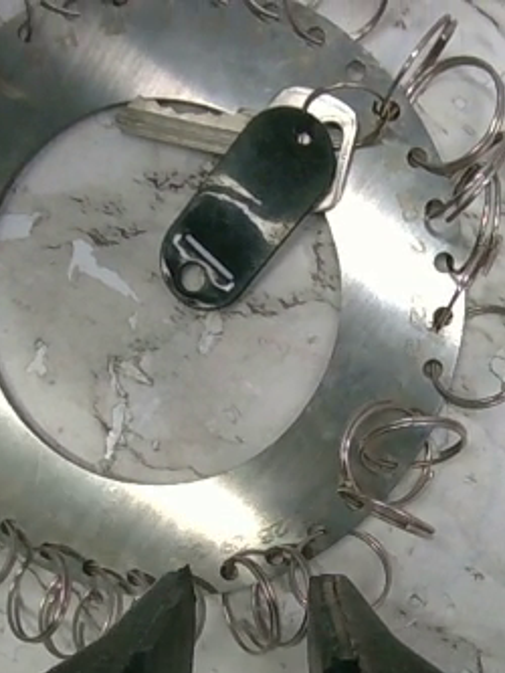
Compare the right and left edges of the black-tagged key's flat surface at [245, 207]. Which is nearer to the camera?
Right.

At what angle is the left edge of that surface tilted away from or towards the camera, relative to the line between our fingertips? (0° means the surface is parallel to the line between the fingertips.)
13 degrees away.

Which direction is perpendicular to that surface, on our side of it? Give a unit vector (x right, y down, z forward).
(-0.25, -0.02, -0.97)

